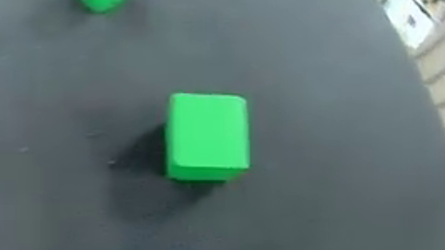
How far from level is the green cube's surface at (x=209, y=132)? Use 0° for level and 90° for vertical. 1°
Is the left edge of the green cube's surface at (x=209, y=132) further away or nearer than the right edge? Nearer
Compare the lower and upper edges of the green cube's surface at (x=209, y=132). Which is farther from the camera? Upper
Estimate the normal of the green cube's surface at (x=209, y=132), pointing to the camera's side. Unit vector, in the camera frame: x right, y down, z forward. x=0.21, y=-0.33, z=-0.92
